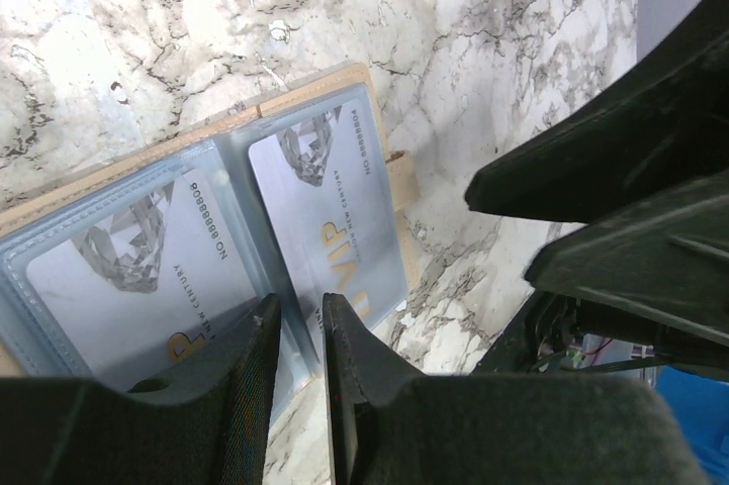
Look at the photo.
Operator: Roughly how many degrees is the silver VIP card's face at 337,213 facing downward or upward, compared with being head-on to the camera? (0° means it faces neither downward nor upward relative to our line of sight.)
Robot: downward by 8 degrees
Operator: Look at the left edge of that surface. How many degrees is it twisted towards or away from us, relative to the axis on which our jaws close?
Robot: towards us by 46 degrees
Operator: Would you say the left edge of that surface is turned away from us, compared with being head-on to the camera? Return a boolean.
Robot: false
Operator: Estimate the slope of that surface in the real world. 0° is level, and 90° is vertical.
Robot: 3 degrees
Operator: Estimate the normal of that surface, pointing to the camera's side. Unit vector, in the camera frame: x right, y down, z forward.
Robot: (0.78, 0.13, -0.61)
